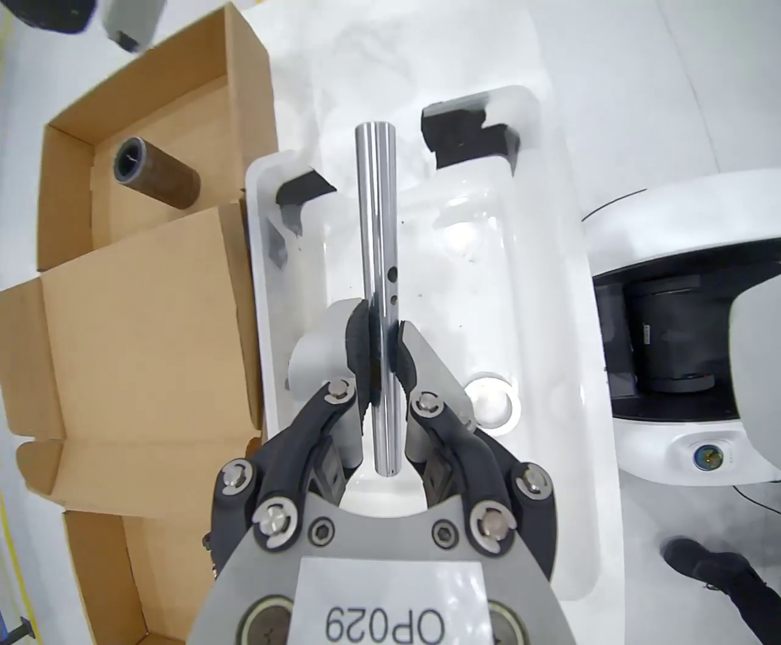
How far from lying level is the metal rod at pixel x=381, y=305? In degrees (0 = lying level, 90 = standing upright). 18 degrees
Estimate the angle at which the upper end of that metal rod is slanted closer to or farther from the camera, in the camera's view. closer to the camera by 16 degrees
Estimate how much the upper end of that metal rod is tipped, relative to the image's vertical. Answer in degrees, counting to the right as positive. -2
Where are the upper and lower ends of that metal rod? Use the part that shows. x=375, y=122 and x=387, y=476
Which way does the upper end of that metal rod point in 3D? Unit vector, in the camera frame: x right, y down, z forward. [-0.02, -0.97, -0.26]
